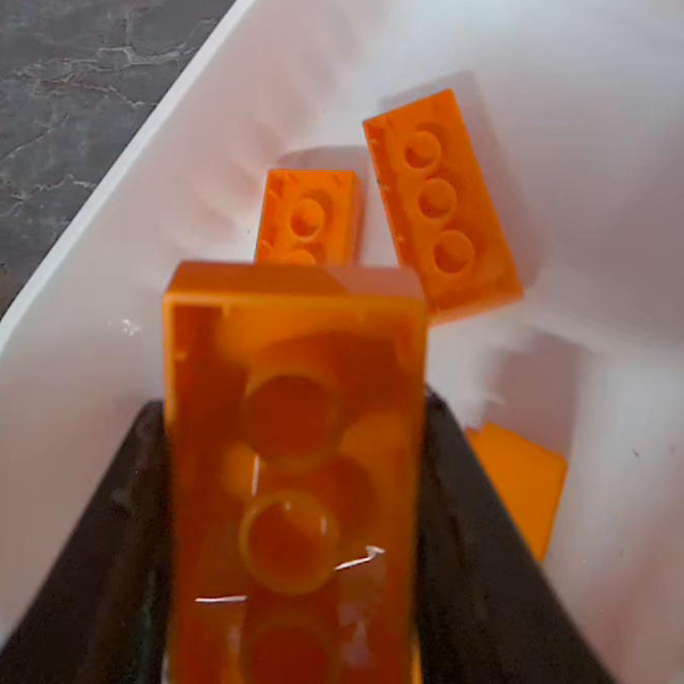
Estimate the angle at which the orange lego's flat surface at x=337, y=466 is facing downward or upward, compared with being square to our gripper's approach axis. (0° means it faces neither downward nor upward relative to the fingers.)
Upward by 28 degrees
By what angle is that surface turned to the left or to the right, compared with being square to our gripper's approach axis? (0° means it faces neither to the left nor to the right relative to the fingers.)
To the left by 4 degrees
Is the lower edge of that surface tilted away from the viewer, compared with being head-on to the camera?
Yes
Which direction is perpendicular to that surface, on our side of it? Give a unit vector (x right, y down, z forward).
[0.03, 0.35, -0.94]
